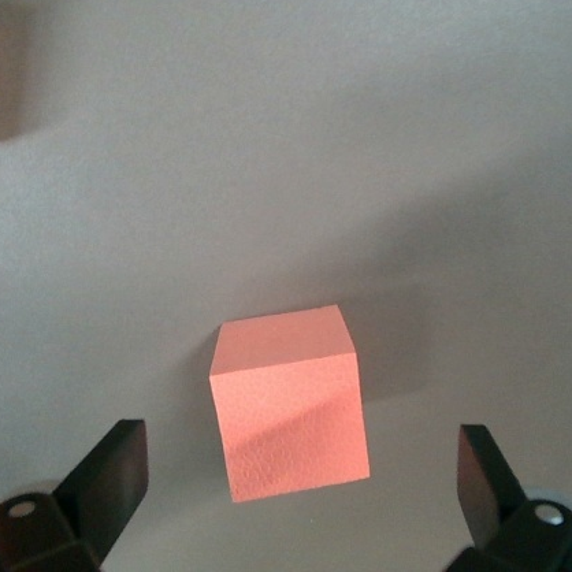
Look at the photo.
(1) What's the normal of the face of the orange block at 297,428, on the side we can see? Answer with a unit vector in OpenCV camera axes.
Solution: x=0.05, y=0.26, z=-0.97
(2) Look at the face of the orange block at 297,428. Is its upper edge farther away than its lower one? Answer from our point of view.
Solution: no
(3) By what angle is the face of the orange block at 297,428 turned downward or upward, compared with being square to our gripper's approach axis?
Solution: 6 degrees down
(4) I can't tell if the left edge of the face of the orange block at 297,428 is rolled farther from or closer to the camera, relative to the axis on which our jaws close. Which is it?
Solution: closer
